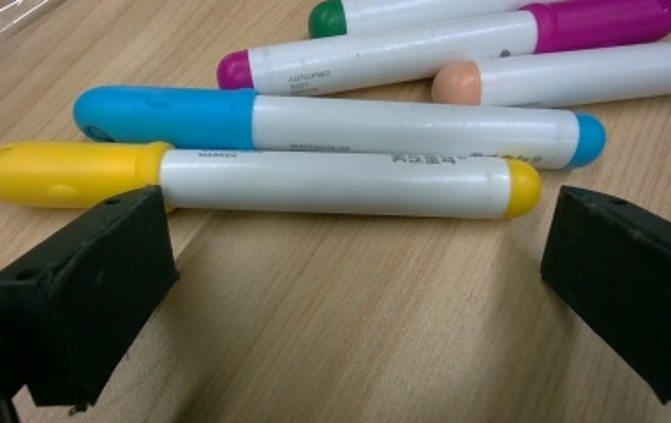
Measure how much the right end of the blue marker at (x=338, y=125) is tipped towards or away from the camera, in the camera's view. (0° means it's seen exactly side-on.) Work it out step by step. Ends: right (x=604, y=141); left (x=75, y=111)
Axis, left to right (right, down, forward): x=1.00, y=0.06, z=0.01
Result: 0 degrees
